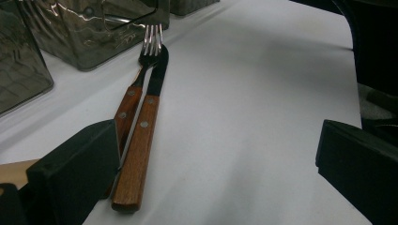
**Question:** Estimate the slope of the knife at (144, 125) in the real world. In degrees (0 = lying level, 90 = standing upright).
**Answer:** 5 degrees.

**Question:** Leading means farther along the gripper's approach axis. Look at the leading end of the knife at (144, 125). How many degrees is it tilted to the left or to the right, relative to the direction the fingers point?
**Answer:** To the left by 1 degree.

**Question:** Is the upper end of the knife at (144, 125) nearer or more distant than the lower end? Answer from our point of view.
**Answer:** More distant.

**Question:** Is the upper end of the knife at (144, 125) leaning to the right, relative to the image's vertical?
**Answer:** Yep.

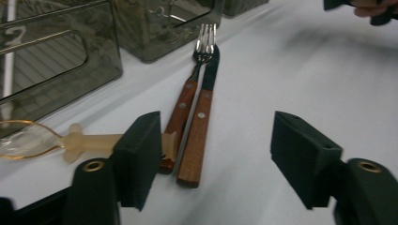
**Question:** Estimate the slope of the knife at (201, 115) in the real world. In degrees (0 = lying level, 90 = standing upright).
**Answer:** 5 degrees.

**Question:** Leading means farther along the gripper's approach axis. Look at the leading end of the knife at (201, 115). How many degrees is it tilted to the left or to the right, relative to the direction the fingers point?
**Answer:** To the right by 10 degrees.

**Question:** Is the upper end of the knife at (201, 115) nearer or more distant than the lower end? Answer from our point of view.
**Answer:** More distant.

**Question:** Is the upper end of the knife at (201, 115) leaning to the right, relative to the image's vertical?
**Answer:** Yep.

